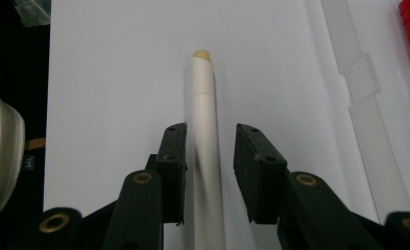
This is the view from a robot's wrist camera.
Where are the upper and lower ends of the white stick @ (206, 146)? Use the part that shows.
(200, 50) and (211, 249)
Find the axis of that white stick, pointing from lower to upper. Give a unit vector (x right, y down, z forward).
x=-0.05, y=-0.95, z=0.29
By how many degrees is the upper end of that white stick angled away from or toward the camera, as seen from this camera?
14° away from the camera
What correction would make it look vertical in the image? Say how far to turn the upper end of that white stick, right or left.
turn it 3° right
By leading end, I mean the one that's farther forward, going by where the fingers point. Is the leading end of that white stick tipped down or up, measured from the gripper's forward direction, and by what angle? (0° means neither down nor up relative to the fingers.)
56° up
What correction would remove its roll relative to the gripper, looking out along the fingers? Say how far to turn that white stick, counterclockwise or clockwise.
turn it 2° clockwise
